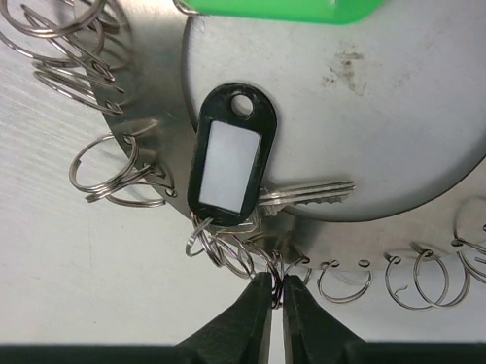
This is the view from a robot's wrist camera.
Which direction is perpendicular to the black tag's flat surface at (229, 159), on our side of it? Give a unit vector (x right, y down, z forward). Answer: x=-0.14, y=0.54, z=-0.83
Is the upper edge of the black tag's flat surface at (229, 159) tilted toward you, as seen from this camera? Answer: Yes
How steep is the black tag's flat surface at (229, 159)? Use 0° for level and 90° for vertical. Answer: 9 degrees
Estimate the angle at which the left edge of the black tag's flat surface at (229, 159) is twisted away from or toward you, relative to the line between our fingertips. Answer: Away by 3 degrees
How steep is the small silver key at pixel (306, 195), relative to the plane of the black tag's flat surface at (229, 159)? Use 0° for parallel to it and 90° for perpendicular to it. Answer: 1 degree
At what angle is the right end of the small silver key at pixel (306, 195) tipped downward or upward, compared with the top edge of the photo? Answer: Up by 8 degrees
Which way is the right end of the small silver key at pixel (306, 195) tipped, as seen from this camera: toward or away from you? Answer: Toward
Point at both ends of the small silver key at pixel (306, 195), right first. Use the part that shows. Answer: (355, 188) and (257, 202)
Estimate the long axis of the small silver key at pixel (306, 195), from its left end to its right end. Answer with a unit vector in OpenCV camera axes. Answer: x=0.95, y=-0.15, z=-0.29
